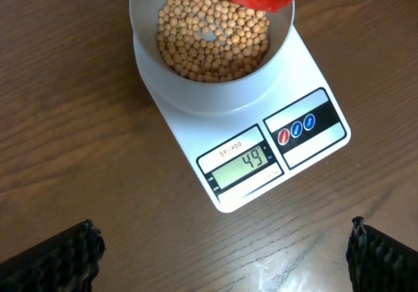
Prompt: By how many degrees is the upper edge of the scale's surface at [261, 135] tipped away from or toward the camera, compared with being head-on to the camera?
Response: 0°.

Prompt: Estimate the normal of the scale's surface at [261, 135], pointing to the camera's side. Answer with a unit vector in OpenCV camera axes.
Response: [0.03, 0.03, -1.00]

